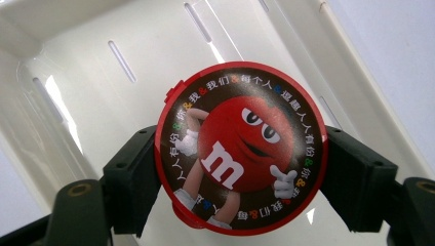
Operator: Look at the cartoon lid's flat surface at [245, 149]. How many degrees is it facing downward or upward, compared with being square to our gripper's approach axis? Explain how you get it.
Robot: Normal (right, down, forward): x=-0.01, y=-0.03, z=-1.00
Fingers: x=-0.01, y=-0.31, z=0.95
Result: 19° up
